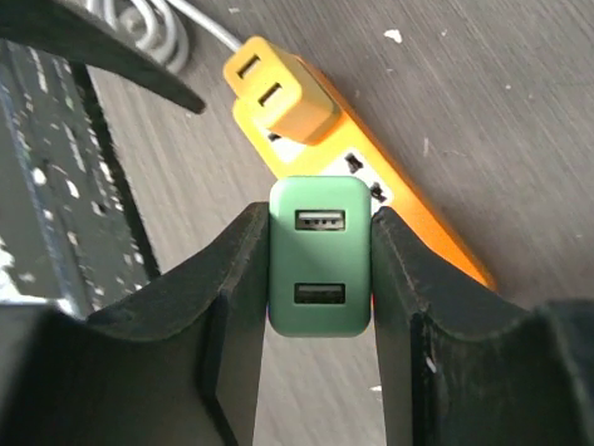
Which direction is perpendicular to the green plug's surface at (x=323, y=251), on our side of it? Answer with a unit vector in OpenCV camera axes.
[-0.04, 0.09, -1.00]
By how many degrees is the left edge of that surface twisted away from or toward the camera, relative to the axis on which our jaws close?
Toward the camera by 1°.
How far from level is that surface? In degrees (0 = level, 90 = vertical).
23°.
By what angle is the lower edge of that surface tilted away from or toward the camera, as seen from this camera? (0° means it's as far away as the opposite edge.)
Away from the camera by 8°.
